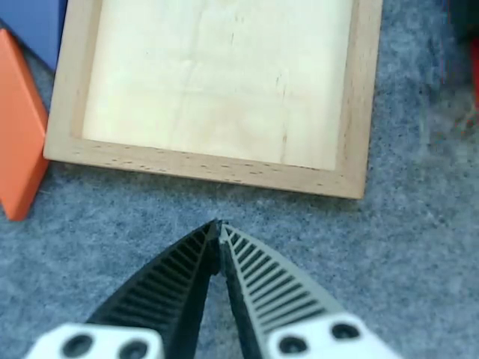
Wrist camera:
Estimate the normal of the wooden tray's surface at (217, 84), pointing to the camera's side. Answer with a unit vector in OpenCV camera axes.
x=-0.02, y=-0.11, z=-0.99
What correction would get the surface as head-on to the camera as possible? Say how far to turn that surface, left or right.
turn it right by 5 deg
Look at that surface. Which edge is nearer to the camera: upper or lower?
lower
